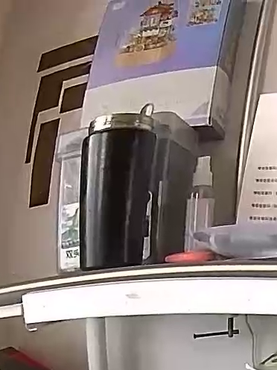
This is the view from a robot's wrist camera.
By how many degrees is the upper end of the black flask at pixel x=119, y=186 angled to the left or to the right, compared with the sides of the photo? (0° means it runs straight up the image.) 2 deg right
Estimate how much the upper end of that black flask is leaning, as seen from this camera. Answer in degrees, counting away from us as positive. 8
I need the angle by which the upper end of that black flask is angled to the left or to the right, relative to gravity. 2 deg left
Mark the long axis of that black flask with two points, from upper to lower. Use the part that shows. x=125, y=106 and x=118, y=267
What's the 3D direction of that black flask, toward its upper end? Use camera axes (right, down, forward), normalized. [-0.03, -0.99, 0.13]
